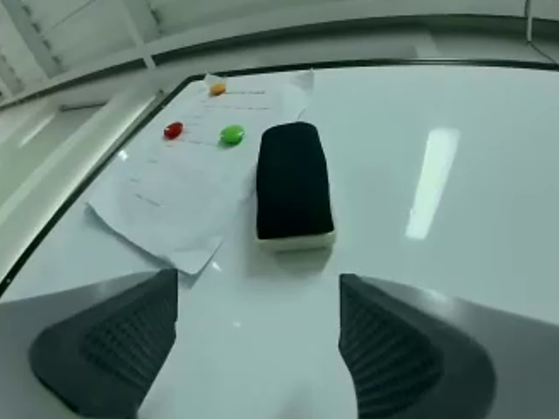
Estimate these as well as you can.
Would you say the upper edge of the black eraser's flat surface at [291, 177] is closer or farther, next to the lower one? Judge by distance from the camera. Farther
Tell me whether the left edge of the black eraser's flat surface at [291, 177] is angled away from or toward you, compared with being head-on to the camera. Away
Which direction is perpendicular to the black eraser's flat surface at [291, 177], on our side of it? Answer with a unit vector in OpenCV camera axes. (-0.27, -0.50, -0.82)
